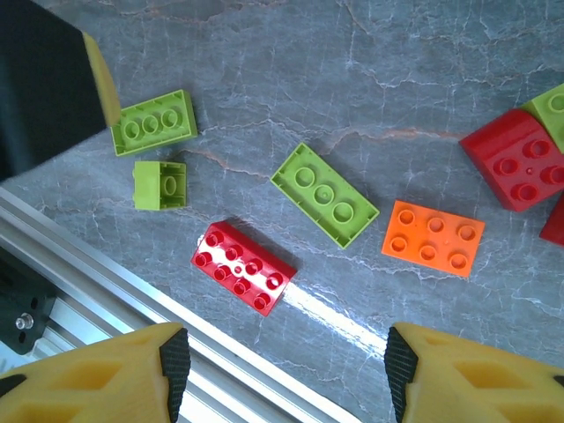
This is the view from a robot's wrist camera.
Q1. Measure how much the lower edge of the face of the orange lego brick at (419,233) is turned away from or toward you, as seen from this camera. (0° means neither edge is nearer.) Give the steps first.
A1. Normal (right, down, forward): [-0.29, 0.04, -0.96]
Result: away from me by 6°

